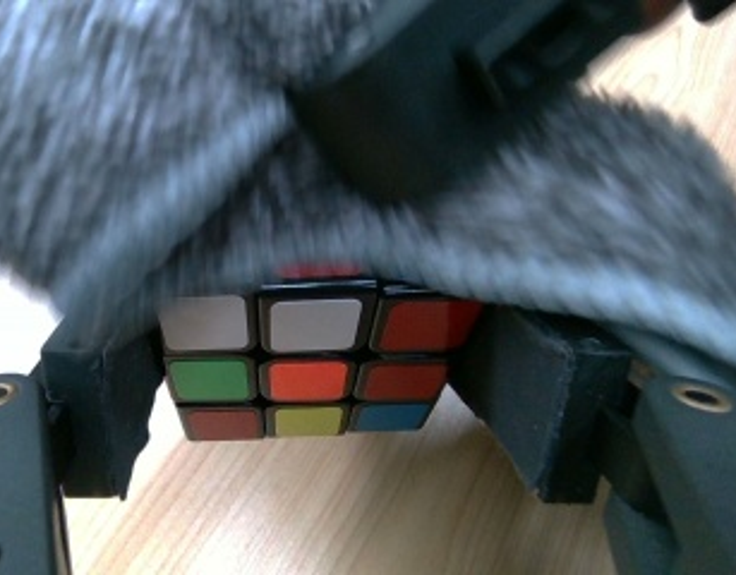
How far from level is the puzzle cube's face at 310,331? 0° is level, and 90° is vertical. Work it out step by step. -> Normal (right, down, forward): [0.16, 0.65, -0.74]
Up: [-0.16, -0.68, -0.72]
Result: 86 degrees
